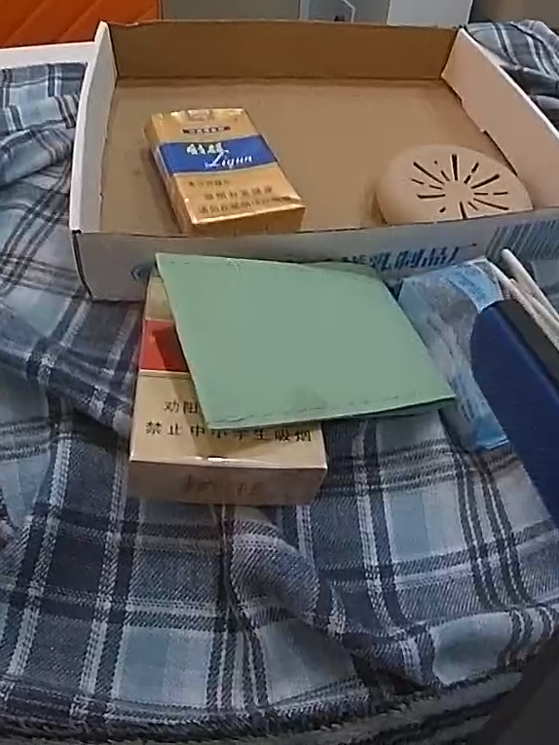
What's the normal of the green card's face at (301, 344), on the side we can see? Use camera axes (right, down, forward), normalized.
(0.40, -0.57, -0.71)
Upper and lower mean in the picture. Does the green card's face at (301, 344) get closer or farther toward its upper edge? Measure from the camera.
Farther.
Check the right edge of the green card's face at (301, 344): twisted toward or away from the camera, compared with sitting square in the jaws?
Away.
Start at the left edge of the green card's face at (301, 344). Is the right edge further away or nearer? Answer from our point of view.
Further away.
